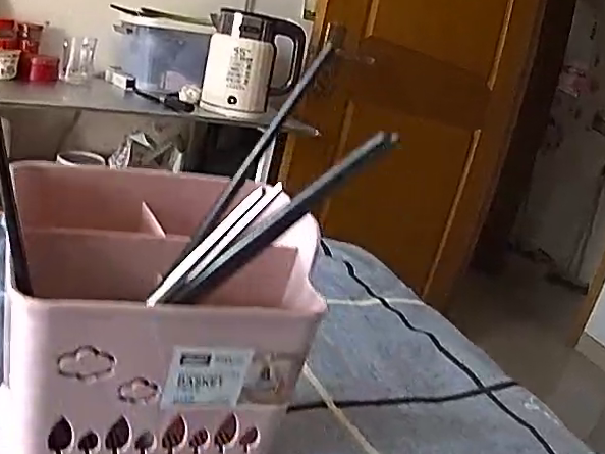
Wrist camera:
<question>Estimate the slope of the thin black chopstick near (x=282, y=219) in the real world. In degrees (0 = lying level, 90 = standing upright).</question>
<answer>55°</answer>
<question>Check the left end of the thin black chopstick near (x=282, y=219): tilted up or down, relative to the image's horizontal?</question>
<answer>down</answer>
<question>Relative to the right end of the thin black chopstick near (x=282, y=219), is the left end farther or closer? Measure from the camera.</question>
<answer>farther</answer>
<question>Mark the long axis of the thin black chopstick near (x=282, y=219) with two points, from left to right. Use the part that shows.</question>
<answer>(x=172, y=309) and (x=393, y=132)</answer>
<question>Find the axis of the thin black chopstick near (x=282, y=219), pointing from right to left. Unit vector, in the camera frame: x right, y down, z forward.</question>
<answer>(-0.77, 0.60, 0.23)</answer>
